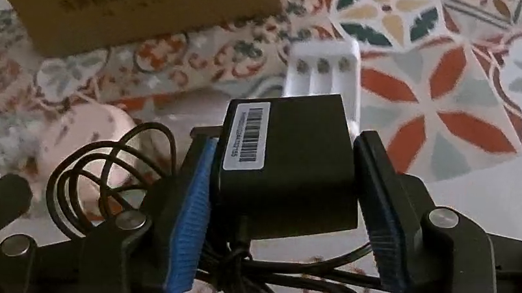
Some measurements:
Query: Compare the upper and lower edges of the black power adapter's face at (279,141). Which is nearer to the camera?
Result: lower
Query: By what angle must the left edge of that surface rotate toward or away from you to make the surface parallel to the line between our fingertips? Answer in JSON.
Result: {"turn": "toward", "degrees": 1}
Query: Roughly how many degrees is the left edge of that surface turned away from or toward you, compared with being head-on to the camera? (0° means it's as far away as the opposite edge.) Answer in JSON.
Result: {"direction": "away", "degrees": 2}
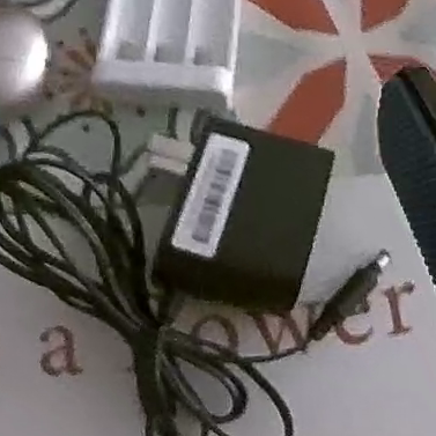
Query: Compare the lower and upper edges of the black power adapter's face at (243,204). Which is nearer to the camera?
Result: lower
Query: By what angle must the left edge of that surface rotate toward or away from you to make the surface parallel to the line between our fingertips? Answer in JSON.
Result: {"turn": "away", "degrees": 2}
